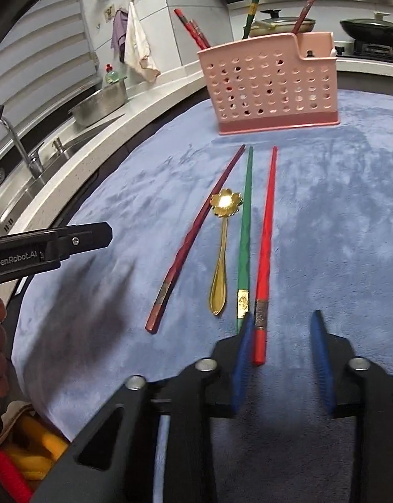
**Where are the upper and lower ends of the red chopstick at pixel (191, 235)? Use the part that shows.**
(244, 144) and (149, 332)

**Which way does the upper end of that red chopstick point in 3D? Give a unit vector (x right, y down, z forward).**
x=0.36, y=-0.78, z=0.50

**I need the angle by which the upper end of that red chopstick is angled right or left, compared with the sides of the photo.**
27° right

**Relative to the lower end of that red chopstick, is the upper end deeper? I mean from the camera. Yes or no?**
yes

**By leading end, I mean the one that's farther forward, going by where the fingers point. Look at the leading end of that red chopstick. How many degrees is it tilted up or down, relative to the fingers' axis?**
40° up

